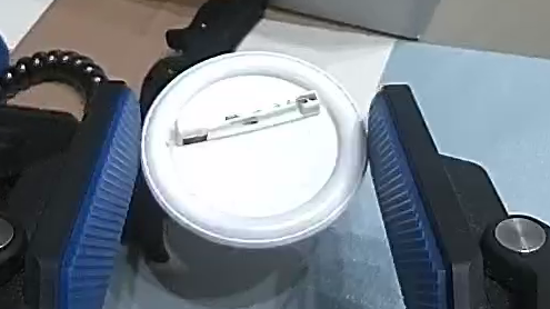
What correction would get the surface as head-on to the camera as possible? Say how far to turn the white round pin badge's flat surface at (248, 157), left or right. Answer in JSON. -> {"turn": "left", "degrees": 1}
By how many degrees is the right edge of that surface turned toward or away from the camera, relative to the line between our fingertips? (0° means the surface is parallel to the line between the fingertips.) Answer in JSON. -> {"direction": "away", "degrees": 1}
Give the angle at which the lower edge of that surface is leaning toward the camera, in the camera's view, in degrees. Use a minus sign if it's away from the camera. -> 26
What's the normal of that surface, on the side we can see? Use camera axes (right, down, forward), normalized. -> (0.04, -0.44, -0.90)
